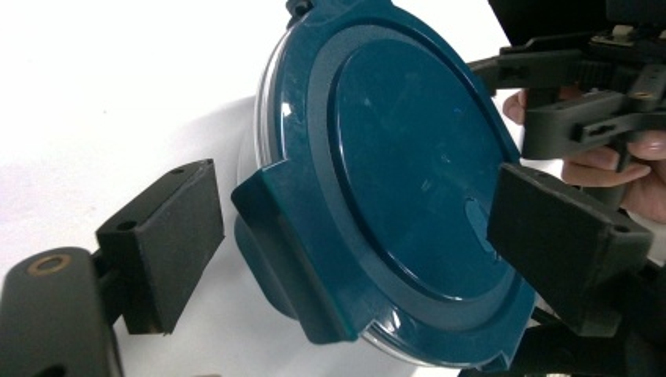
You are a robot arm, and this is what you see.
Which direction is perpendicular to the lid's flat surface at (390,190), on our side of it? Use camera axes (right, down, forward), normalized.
x=0.58, y=-0.30, z=-0.75
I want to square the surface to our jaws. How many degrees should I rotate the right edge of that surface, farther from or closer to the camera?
Turn it closer to the camera by 36 deg.
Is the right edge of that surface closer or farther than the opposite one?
Farther.
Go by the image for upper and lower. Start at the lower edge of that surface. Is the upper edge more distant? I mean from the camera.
Yes.
